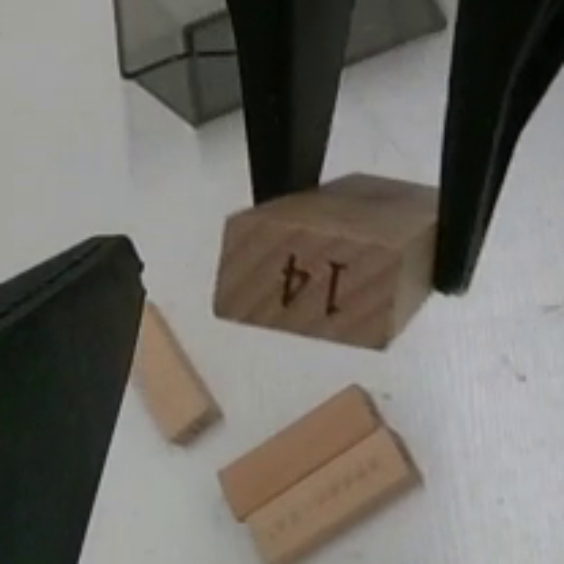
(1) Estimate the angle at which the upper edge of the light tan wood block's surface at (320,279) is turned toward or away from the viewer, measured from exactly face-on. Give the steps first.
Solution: Normal (right, down, forward): (-0.28, 0.17, -0.94)
Result: 10 degrees toward
